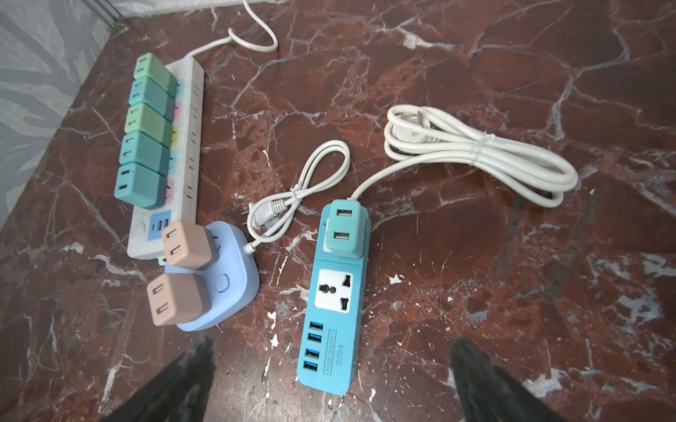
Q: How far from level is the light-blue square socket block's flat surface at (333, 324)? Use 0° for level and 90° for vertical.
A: 2°
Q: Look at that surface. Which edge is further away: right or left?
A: the left edge
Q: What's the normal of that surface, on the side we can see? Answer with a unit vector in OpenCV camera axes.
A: x=-0.20, y=-0.29, z=-0.94
